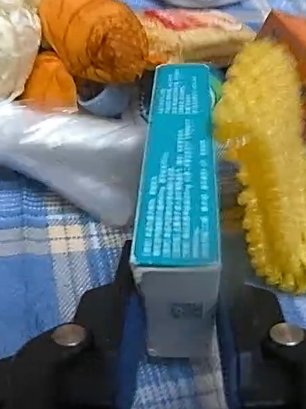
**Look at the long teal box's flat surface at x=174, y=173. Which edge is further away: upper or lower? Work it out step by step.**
Normal (right, down, forward): [-0.06, -0.62, -0.78]
Result: the upper edge

